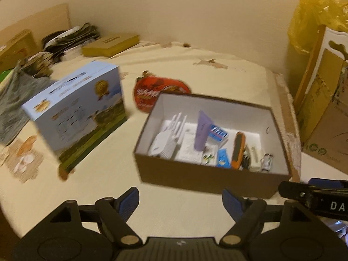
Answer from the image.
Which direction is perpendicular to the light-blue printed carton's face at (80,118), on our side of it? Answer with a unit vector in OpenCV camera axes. (0.84, 0.38, -0.39)
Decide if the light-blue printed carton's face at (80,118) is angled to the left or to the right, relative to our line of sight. To the right
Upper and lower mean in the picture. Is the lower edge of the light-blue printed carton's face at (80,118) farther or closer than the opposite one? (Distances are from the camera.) Farther
